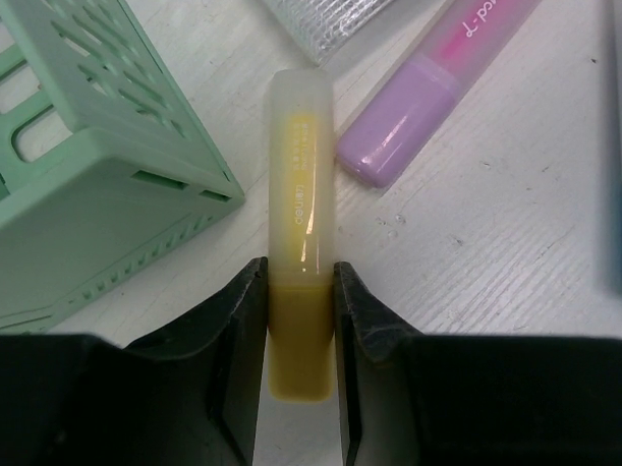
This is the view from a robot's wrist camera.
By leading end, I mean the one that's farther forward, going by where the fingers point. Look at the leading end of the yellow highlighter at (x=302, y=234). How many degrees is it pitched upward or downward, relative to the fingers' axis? 36 degrees upward
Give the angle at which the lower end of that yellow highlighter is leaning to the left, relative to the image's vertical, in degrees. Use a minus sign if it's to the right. 0
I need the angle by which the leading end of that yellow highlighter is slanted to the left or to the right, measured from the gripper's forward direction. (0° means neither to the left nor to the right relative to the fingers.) 1 degree to the left
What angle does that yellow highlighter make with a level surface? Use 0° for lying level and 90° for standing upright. 3 degrees
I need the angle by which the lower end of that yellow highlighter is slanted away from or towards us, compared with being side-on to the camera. 3 degrees towards us
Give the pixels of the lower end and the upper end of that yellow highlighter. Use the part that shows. (x=304, y=402) and (x=301, y=69)
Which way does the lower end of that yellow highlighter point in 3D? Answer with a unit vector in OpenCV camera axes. (0.01, 1.00, -0.05)
